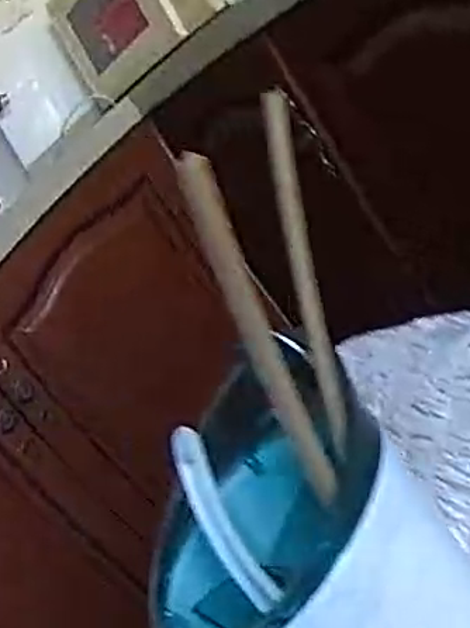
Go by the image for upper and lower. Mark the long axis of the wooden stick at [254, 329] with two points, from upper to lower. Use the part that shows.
[188, 151] and [335, 501]
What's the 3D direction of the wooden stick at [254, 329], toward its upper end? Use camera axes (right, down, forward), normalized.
[-0.39, -0.78, -0.50]
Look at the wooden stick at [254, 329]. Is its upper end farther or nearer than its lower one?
nearer
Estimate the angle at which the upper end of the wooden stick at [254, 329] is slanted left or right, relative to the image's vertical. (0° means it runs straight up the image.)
23 deg left
